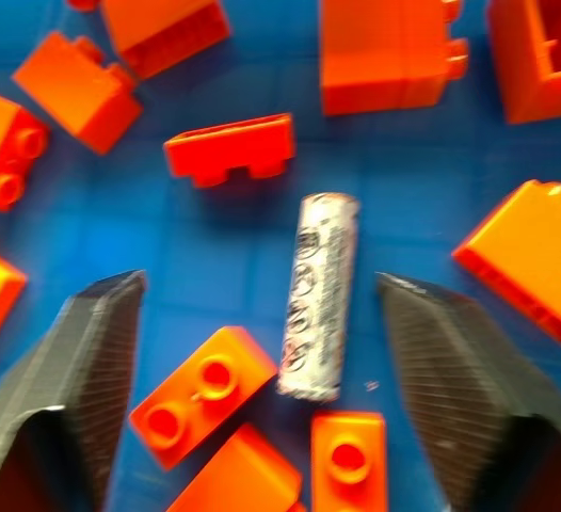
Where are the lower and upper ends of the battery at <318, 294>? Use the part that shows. <307, 400> and <329, 192>
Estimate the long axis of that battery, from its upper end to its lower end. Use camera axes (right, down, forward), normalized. (-0.12, 0.99, -0.12)
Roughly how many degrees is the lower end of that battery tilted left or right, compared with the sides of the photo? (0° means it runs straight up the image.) 6 degrees left.
